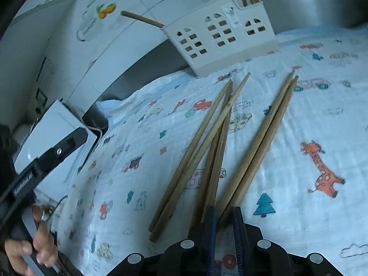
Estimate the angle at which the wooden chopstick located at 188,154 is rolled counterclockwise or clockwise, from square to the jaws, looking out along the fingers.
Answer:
26 degrees clockwise.
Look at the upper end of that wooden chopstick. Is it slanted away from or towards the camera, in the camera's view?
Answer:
Away.
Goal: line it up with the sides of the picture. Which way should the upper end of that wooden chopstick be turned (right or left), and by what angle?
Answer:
Turn it 28 degrees left.
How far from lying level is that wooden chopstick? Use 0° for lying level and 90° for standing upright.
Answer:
1 degree.
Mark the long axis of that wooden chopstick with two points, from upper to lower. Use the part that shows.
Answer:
231,80 and 150,231
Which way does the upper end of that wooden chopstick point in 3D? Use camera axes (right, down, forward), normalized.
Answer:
(0.45, -0.77, 0.46)
